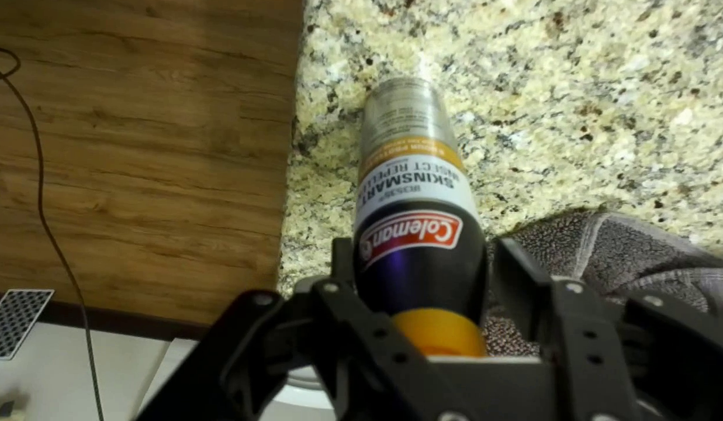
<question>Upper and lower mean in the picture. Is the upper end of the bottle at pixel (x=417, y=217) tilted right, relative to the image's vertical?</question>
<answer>No.</answer>
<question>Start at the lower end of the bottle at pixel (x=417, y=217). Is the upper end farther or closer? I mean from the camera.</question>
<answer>Farther.</answer>
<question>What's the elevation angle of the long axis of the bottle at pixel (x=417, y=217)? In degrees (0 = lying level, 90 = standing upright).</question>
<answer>82 degrees.</answer>
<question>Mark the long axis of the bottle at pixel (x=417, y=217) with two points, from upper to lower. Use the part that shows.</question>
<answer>(x=394, y=78) and (x=439, y=360)</answer>
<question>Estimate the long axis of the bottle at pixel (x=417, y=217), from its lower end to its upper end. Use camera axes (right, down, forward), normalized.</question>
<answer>[-0.02, -0.69, 0.72]</answer>
